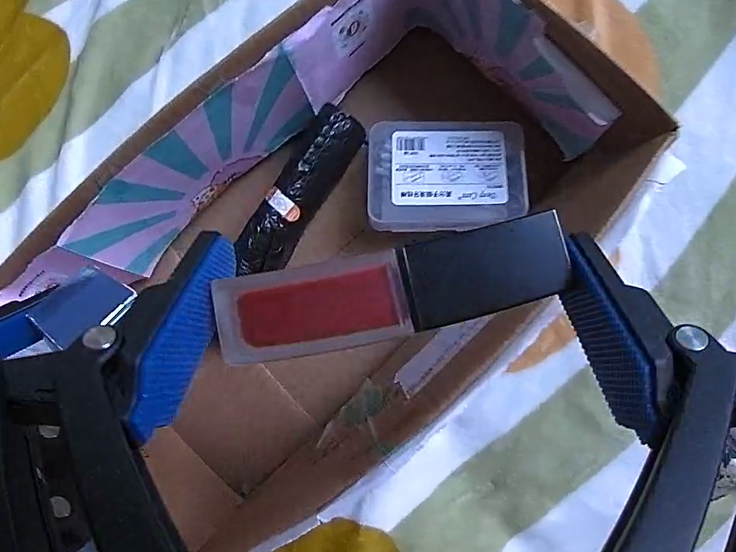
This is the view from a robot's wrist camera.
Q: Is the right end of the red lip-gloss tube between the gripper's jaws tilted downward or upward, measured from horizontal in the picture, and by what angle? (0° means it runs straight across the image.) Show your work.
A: Ends: right <567, 247>; left <216, 325>
Result: Up by 13°
